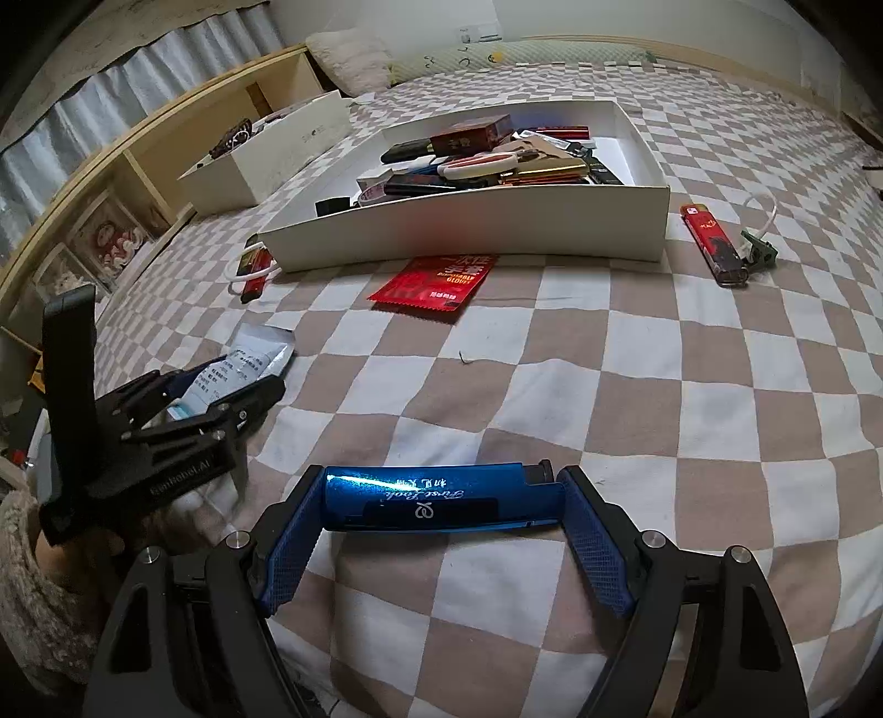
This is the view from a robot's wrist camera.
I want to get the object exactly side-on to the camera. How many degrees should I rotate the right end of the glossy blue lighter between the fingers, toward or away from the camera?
turn it away from the camera by 1 degree
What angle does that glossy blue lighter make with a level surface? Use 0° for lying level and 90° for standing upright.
14 degrees
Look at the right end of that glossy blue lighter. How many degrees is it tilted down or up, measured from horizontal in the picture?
up by 1 degree
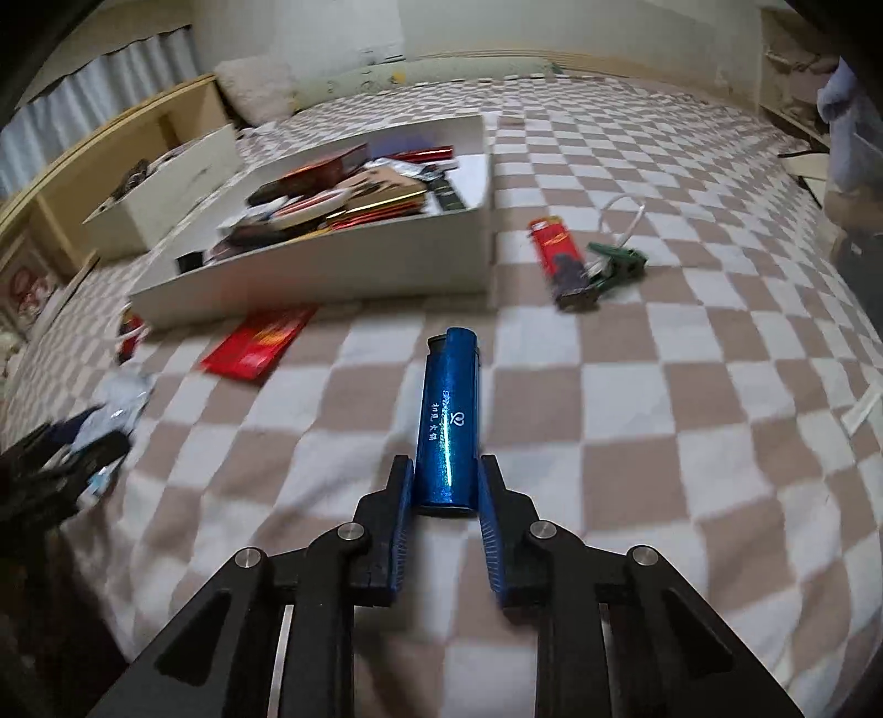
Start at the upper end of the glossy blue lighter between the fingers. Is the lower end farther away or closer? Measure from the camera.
closer
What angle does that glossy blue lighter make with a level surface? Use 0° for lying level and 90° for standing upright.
4 degrees
